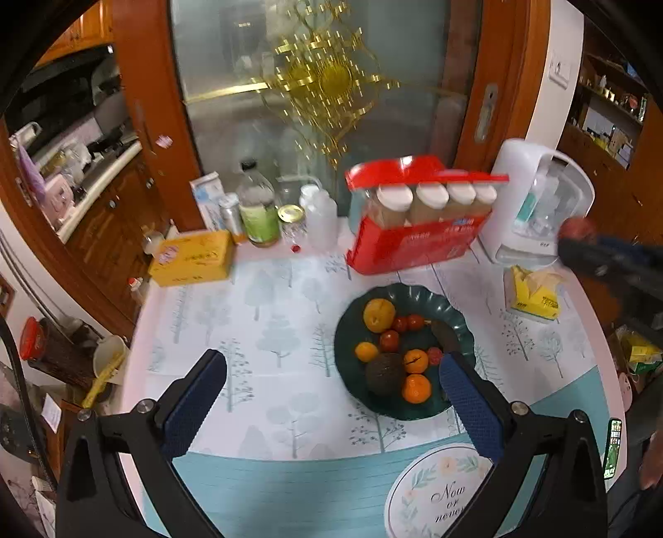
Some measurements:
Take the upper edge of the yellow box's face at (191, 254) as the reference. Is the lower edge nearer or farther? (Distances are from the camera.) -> Nearer.
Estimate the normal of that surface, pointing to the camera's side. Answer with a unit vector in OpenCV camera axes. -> x=0.01, y=-0.63, z=-0.78
